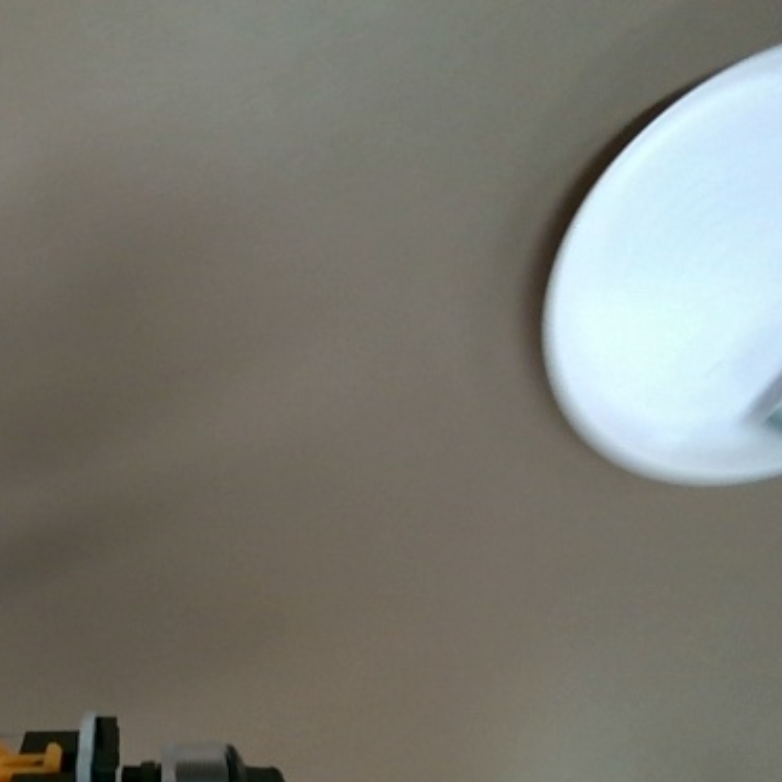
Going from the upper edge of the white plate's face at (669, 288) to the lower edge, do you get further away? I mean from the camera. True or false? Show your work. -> Normal (right, down, forward): x=0.26, y=0.30, z=-0.92
Result: true
